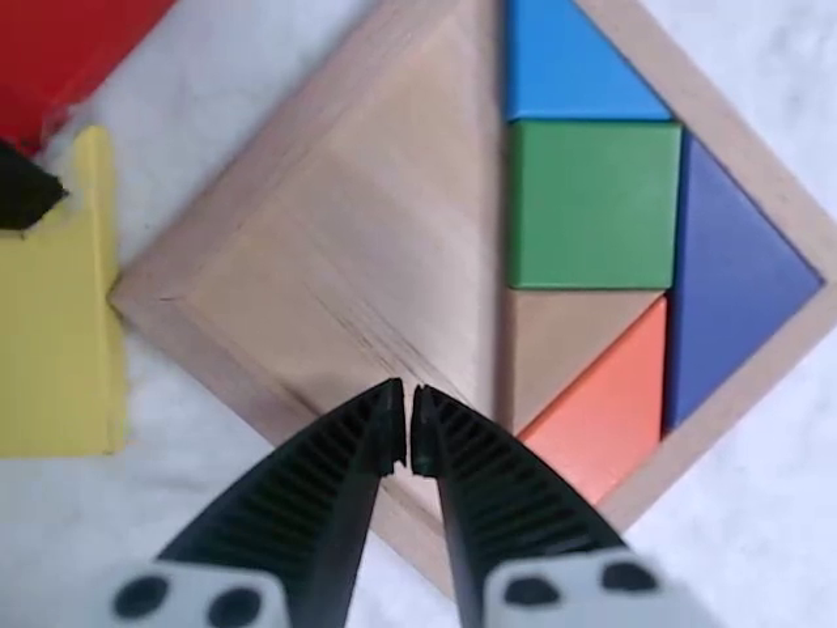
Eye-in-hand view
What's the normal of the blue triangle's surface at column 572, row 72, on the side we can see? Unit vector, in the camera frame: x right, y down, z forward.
[0.05, 0.09, -1.00]
